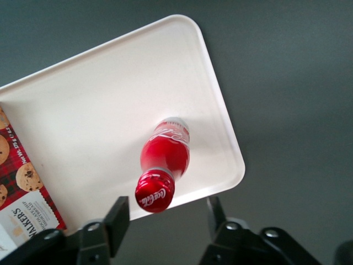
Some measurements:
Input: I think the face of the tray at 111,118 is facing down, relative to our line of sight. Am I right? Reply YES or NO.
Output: YES
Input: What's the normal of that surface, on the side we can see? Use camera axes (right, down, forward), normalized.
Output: [-0.02, 0.21, -0.98]
